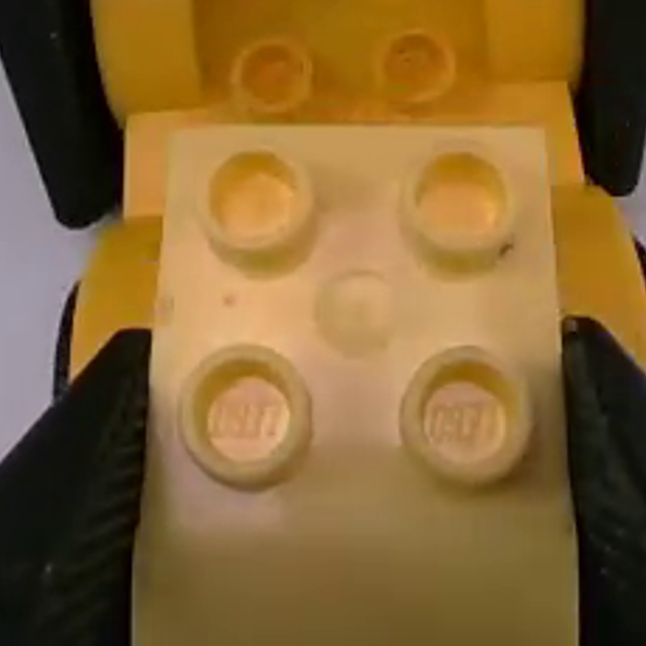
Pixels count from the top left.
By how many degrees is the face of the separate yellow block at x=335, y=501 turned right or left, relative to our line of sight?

0°

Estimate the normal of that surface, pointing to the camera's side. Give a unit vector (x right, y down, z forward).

x=-0.02, y=-0.10, z=-0.99

